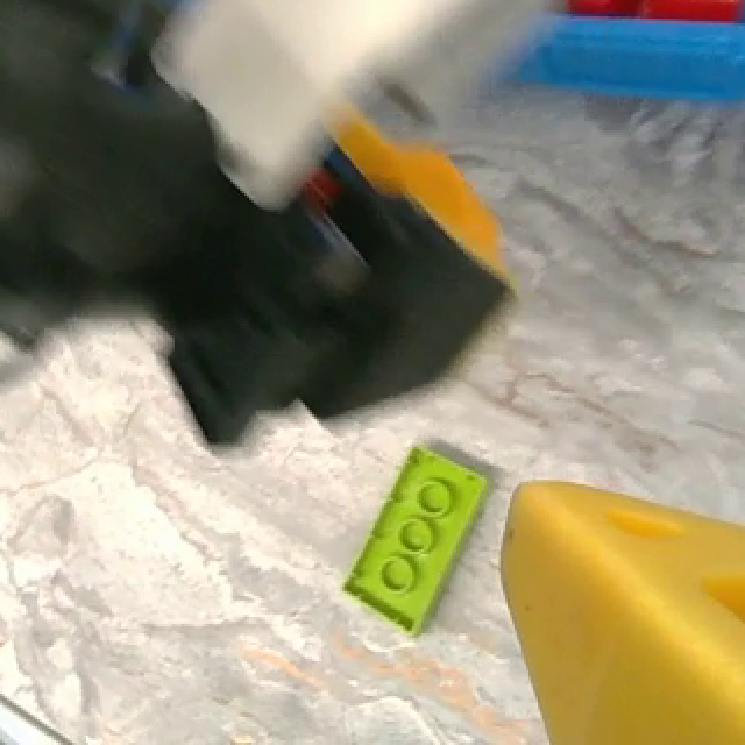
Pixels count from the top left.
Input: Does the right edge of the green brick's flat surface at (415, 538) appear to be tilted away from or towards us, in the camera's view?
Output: towards
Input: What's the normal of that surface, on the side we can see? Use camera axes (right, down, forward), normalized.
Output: [-0.35, -0.30, -0.89]
